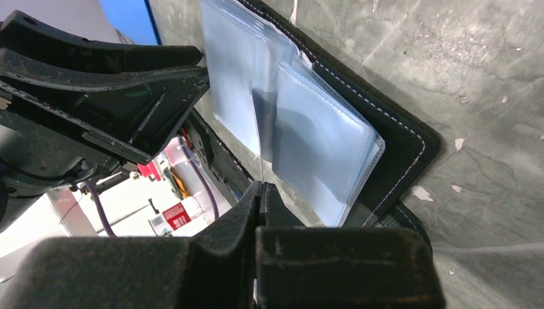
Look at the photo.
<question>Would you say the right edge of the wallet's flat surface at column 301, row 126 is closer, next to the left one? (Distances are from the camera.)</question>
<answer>Yes.</answer>
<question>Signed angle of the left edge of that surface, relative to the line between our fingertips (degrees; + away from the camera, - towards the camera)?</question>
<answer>51</answer>
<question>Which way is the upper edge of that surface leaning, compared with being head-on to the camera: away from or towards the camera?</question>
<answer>Towards.</answer>
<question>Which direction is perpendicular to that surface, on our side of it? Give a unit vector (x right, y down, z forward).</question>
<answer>(-0.79, 0.47, -0.39)</answer>
